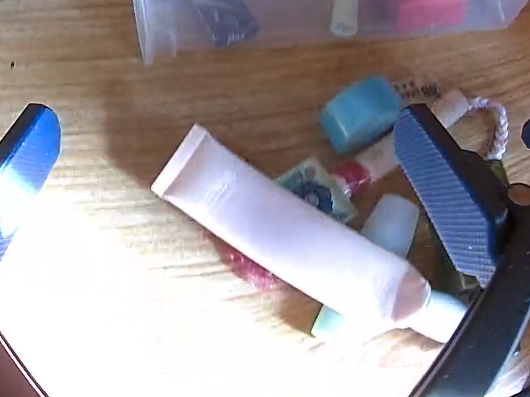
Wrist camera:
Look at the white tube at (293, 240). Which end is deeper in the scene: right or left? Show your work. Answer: Ends: right (421, 312); left (171, 152)
Axis, left to right (right, down, forward): x=0.80, y=0.59, z=0.08
Result: right
